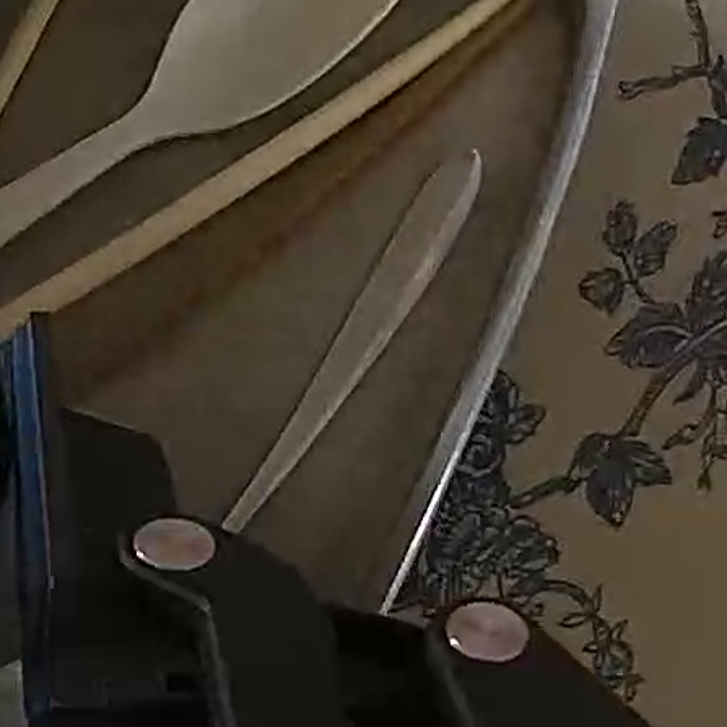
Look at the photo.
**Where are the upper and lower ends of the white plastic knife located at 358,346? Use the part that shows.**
473,151 and 230,532

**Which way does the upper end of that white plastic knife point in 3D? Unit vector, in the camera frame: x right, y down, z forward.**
[0.52, -0.81, 0.27]

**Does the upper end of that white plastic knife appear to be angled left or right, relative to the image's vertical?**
Right.

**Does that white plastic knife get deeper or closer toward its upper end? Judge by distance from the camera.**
Deeper.

